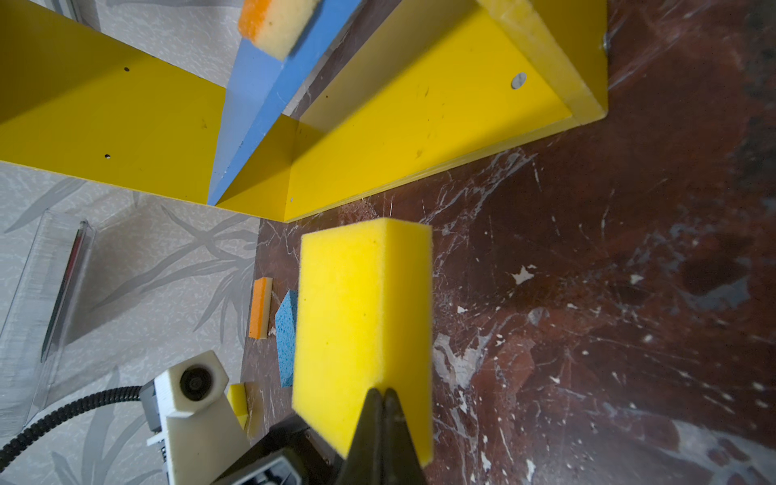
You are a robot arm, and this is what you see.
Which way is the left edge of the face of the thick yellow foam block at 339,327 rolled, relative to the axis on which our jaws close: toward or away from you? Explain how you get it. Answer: Normal (right, down, forward): (-0.74, -0.10, -0.67)
Line between the fingertips: (1.00, 0.00, 0.05)
Result: away
